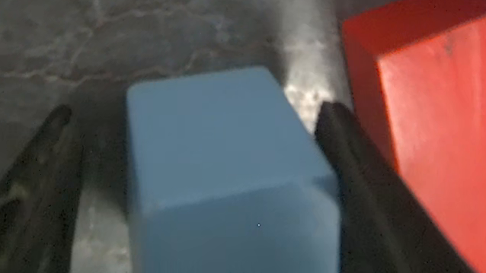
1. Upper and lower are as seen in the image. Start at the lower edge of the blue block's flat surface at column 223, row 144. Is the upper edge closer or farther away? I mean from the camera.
farther away
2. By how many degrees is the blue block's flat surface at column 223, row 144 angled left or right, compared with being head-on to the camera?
0 degrees
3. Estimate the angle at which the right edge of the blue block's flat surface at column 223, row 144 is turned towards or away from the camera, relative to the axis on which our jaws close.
1 degree towards the camera
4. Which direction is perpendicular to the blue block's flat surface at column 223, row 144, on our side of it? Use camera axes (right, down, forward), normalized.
x=0.01, y=-0.79, z=-0.61
